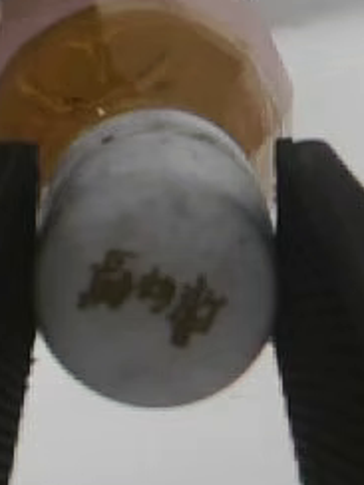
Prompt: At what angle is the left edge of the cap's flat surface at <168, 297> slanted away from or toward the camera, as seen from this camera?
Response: 5° toward

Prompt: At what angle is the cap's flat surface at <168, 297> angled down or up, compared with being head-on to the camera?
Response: 25° down

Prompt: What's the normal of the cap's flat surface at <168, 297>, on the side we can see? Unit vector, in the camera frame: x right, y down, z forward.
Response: [0.10, 0.37, -0.92]

